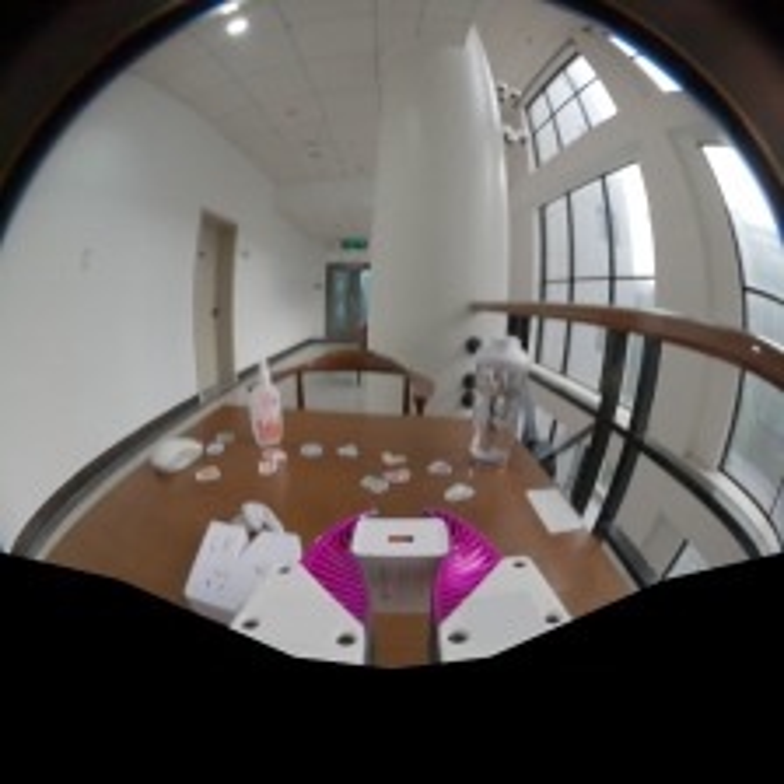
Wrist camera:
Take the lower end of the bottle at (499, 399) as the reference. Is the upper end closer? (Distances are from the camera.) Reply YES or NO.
YES
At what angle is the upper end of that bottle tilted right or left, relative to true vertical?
2° left
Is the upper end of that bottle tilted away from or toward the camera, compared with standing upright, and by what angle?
0°
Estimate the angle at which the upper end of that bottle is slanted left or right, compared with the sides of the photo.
7° right
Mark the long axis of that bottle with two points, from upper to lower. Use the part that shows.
(504, 336) and (490, 462)
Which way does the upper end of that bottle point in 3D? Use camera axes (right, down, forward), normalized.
[0.02, -0.96, -0.27]
